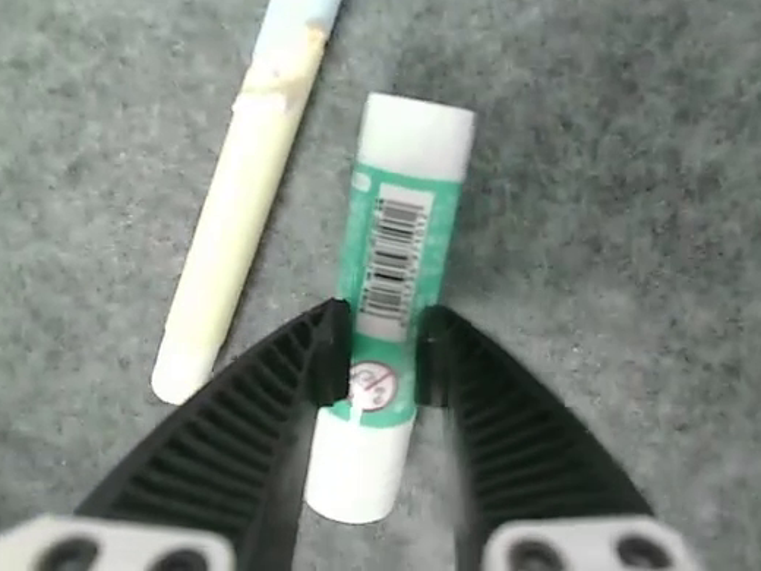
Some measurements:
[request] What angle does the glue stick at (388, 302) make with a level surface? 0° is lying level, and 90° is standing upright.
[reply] 7°
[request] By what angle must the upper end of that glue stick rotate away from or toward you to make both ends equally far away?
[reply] turn it away from me by 26°
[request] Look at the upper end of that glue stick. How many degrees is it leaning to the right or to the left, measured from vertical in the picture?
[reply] to the right by 8°
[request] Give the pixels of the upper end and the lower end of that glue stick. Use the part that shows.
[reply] (418, 99) and (356, 524)
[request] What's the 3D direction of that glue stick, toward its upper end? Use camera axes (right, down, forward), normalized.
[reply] (0.13, -0.92, -0.37)
